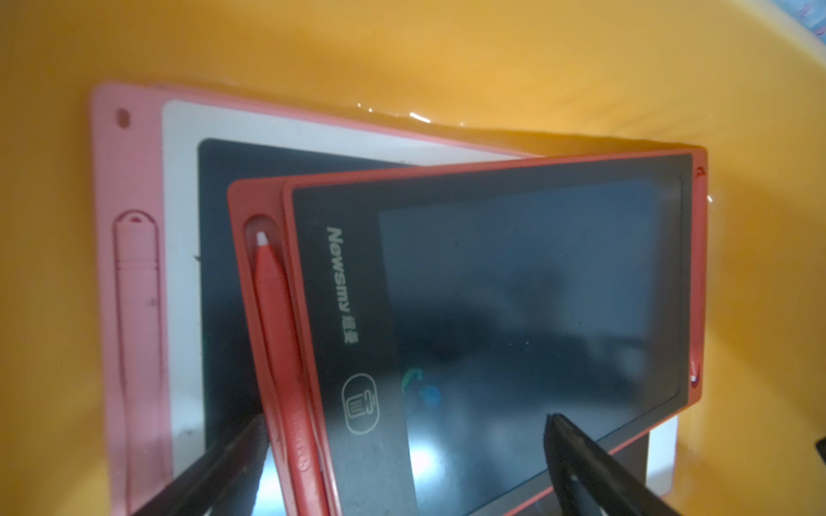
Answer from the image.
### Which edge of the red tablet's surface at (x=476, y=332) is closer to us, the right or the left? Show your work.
Normal (right, down, forward): x=0.39, y=0.00, z=-0.92
Result: the left edge

